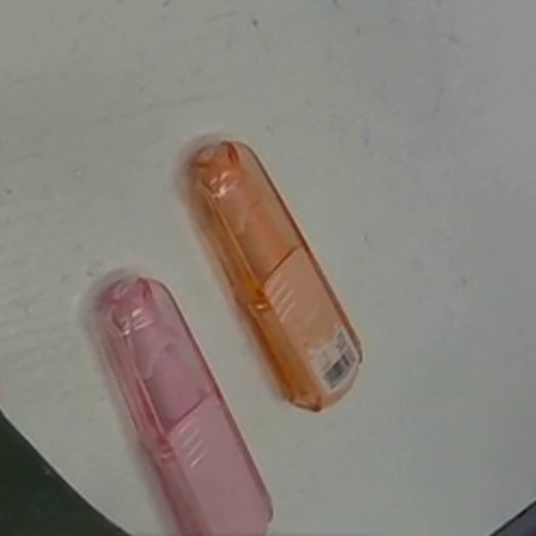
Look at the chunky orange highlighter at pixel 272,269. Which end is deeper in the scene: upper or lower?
The lower end.
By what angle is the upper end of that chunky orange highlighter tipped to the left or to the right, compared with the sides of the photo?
29° to the left.
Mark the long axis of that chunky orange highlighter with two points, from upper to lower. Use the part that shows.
205,146 and 343,400
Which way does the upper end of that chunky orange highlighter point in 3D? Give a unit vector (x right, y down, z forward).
x=-0.41, y=-0.79, z=-0.47
